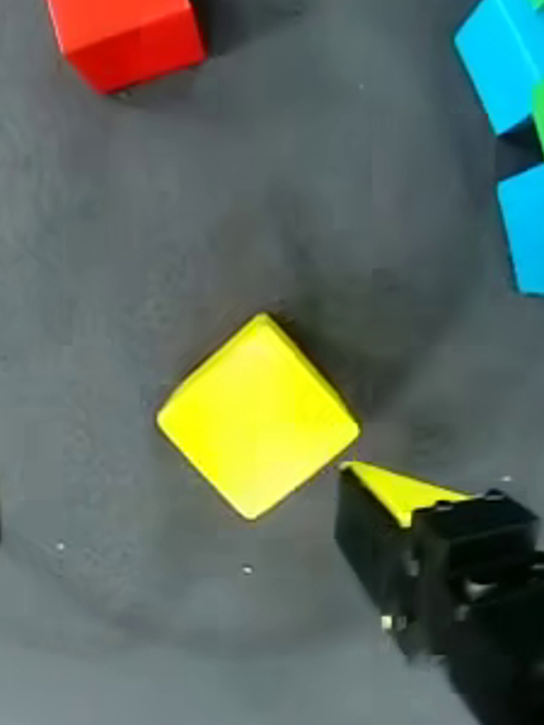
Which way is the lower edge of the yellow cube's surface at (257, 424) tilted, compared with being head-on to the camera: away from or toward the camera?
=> Away from the camera
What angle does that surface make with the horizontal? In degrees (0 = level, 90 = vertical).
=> 1°
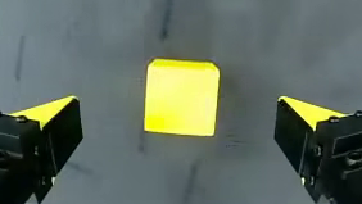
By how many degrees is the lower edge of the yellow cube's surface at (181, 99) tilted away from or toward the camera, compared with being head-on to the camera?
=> Away from the camera by 13°
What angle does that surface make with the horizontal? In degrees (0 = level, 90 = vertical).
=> 1°
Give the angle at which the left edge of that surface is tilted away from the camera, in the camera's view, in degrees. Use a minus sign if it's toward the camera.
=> 2
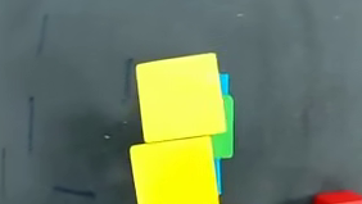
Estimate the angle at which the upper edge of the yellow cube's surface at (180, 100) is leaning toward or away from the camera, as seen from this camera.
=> Away from the camera by 7°
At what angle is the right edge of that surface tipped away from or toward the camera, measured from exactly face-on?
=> Toward the camera by 5°
